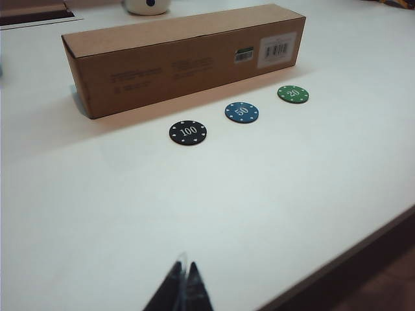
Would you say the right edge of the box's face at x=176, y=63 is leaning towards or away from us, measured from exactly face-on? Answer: away
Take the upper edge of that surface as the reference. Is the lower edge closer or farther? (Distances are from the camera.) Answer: farther
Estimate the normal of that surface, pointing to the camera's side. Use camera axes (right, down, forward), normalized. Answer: [0.51, 0.57, -0.64]
